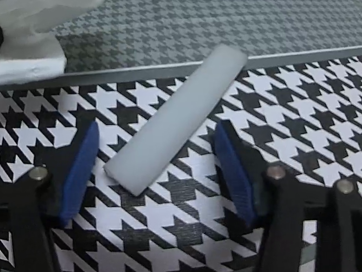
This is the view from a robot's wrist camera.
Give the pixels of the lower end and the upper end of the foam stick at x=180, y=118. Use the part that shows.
x=118, y=186 and x=237, y=47
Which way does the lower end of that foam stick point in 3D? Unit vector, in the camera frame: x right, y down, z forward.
x=-0.59, y=0.72, z=-0.37
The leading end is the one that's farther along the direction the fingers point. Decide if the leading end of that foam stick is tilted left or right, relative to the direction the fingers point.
right
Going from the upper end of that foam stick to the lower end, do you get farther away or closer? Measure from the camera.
closer
